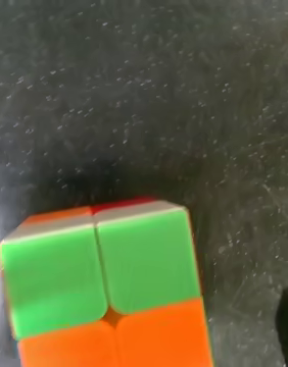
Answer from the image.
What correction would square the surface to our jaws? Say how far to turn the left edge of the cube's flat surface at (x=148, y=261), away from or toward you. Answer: Turn it away from me by 8 degrees.
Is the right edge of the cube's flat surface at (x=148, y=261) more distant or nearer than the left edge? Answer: More distant.
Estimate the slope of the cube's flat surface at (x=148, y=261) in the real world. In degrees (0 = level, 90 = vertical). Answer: 1 degree.
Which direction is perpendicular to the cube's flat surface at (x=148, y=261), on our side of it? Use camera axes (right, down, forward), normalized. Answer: [0.17, -0.01, -0.99]
